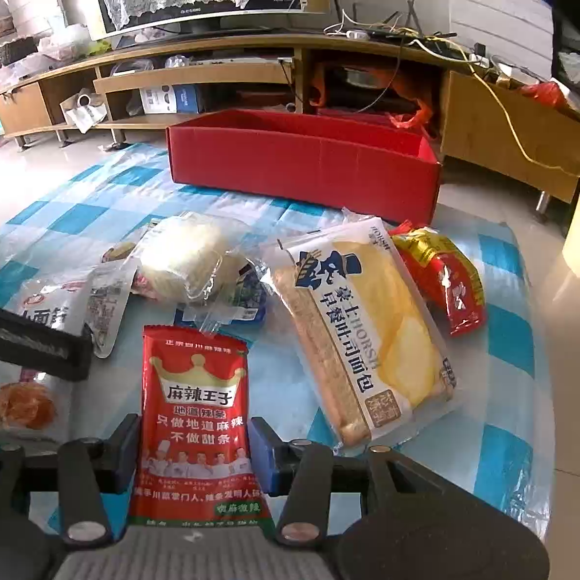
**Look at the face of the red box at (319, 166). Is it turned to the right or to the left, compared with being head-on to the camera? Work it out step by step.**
Normal (right, down, forward): x=-0.25, y=0.57, z=-0.79
Result: To the left

